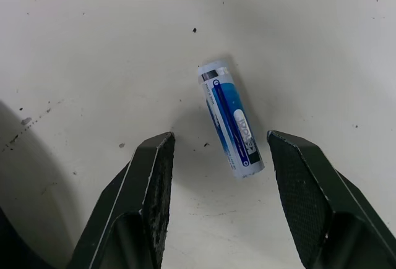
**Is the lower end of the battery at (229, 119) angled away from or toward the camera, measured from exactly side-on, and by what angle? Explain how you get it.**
Ends: lower (250, 175); upper (209, 63)
Axis, upper to lower (right, down, forward): [0.33, 0.94, -0.02]
Result: 2 degrees toward the camera.

